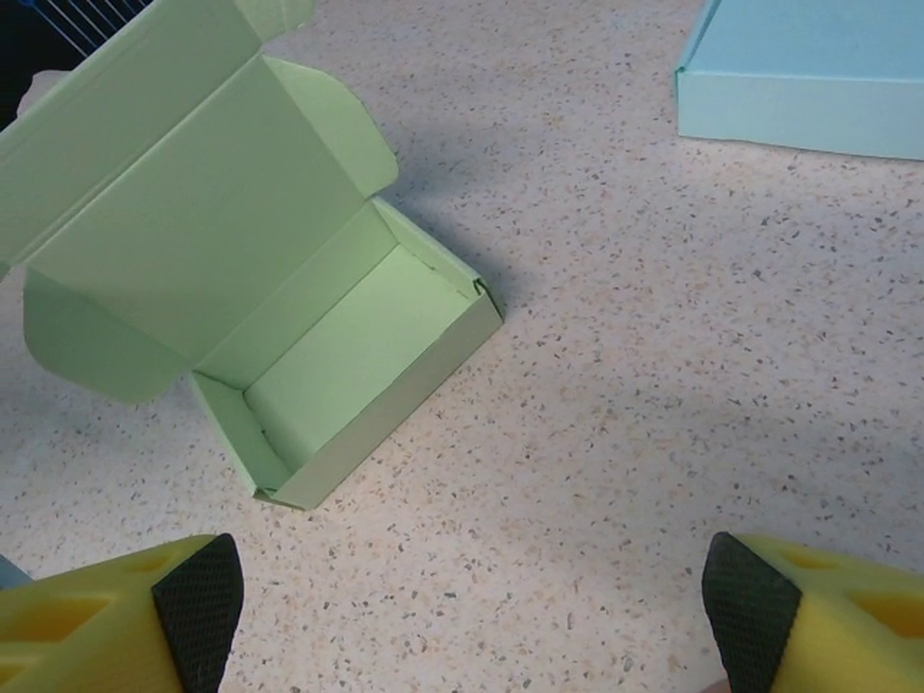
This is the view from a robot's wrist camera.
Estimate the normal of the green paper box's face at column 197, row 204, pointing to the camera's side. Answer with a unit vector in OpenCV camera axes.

x=0.62, y=0.56, z=-0.55

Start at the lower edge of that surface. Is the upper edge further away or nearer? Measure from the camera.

Nearer.

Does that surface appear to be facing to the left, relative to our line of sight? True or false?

False.

